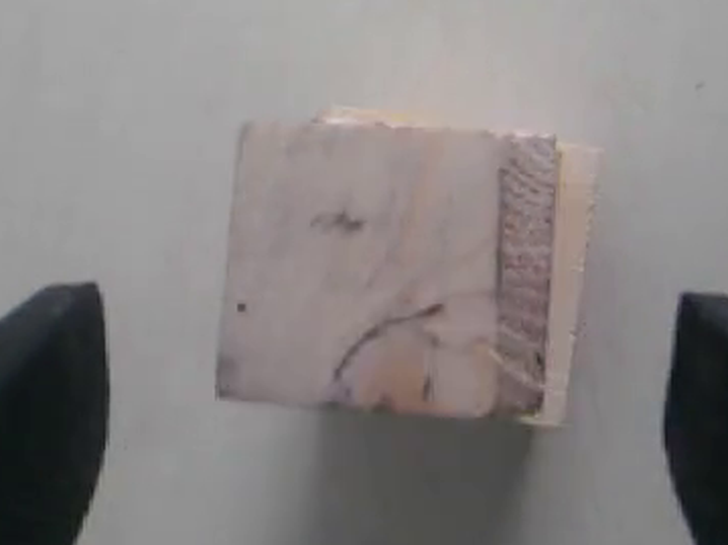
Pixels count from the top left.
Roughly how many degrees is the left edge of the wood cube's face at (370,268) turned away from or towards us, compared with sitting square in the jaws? 7° away from us.
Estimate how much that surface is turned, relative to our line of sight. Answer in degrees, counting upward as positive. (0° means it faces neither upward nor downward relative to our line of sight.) -3
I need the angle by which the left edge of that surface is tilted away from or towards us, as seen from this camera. 8° away from us.
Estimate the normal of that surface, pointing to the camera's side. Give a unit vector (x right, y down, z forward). x=-0.14, y=0.06, z=-0.99
